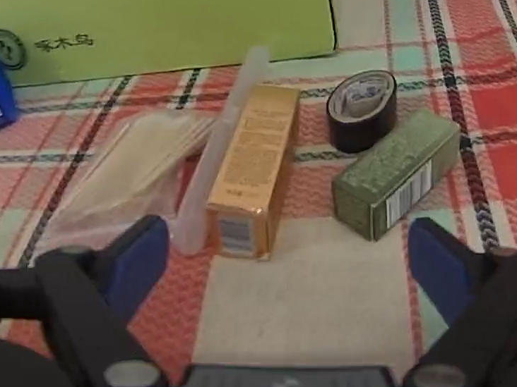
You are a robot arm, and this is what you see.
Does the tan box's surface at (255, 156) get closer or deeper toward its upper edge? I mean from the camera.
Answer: deeper
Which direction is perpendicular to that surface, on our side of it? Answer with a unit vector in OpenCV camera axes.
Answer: [-0.07, -0.69, -0.72]
